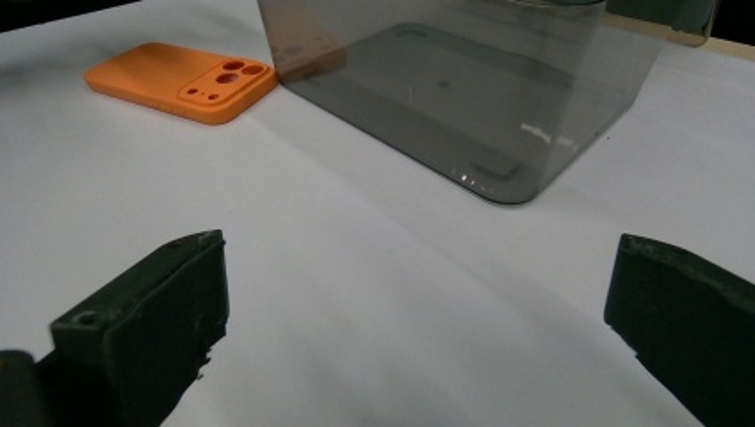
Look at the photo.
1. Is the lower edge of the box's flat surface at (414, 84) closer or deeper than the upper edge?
Deeper
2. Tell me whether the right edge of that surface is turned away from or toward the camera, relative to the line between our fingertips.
Toward
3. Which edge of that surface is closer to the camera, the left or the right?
Right
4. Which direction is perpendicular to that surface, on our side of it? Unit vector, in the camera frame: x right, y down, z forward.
(-0.71, 0.54, -0.46)
